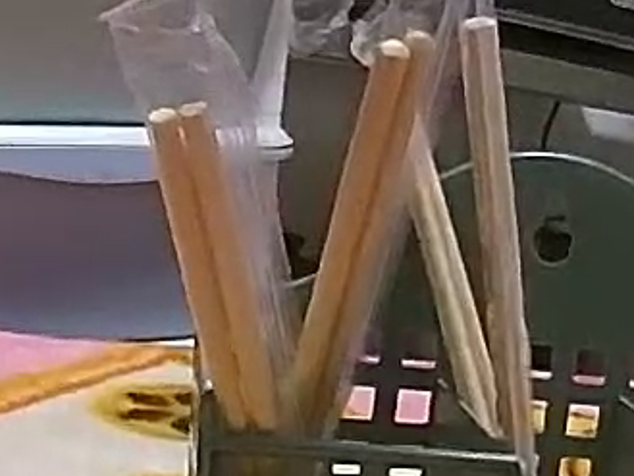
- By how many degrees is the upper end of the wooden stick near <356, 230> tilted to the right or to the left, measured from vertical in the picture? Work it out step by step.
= Ends: upper <405, 31>; lower <308, 431>
Result: 14° right
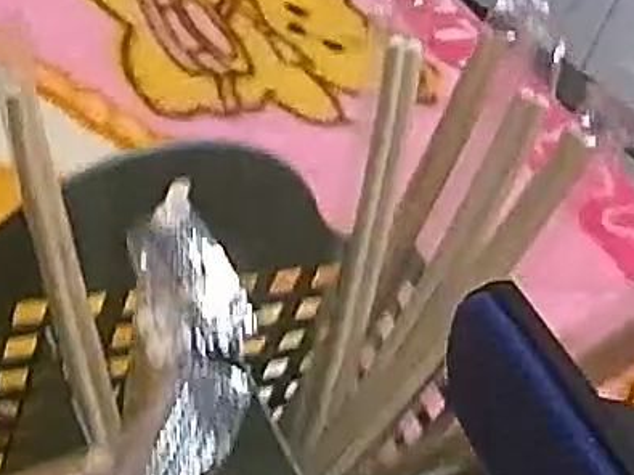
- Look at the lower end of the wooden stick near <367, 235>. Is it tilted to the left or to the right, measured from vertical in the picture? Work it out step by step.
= Ends: lower <316, 432>; upper <407, 34>
Result: Left
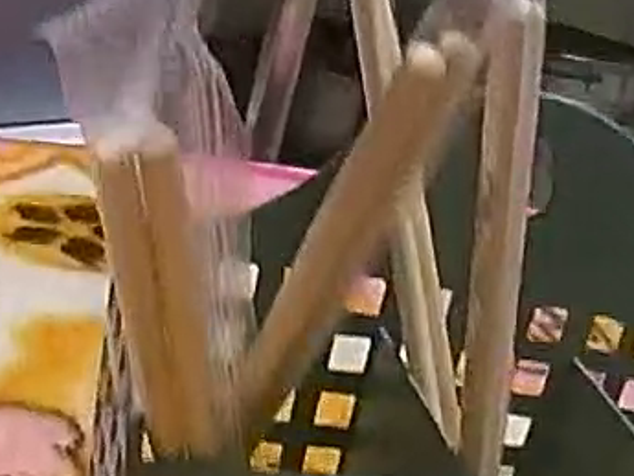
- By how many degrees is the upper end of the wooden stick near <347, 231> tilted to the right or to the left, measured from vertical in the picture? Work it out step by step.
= Ends: upper <460, 35>; lower <238, 431>
Result: 29° right
